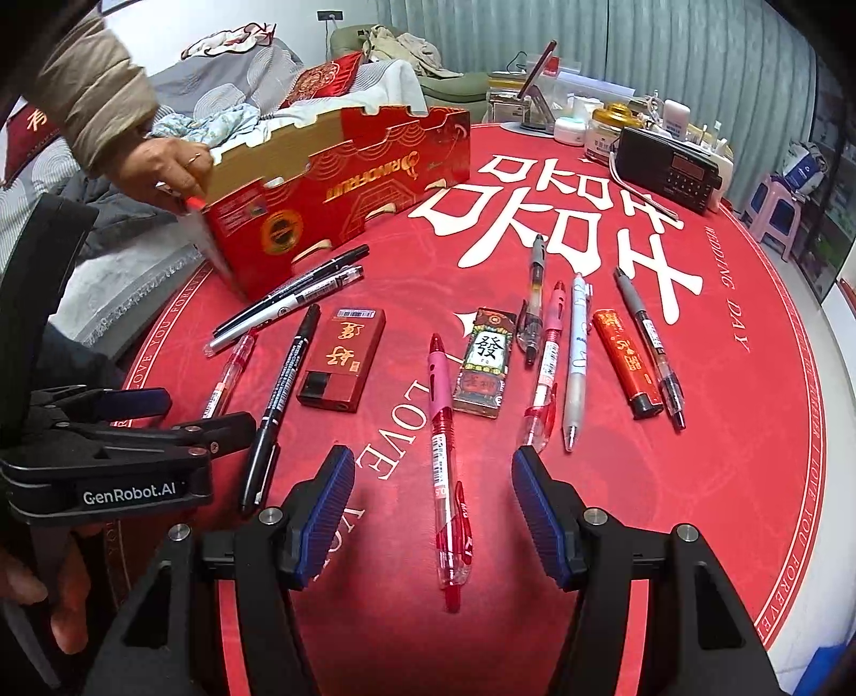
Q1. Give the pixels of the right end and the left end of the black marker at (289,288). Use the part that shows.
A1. (369,248) and (213,335)

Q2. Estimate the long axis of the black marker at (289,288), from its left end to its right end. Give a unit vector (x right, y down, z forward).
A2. (0.79, -0.49, 0.36)

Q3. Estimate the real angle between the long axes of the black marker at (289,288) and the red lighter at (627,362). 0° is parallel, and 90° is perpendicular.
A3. 57 deg

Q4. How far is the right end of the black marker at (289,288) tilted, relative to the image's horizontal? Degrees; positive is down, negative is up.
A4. -29

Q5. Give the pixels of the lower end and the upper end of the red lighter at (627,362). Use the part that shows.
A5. (652,417) and (599,309)

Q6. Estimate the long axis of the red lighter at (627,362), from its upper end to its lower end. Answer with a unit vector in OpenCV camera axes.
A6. (0.08, 0.76, -0.65)

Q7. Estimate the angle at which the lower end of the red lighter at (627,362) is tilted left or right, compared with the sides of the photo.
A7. 26 deg right

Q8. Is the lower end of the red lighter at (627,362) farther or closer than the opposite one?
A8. Closer

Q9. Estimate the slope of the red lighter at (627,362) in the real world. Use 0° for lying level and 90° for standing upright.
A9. 0 deg

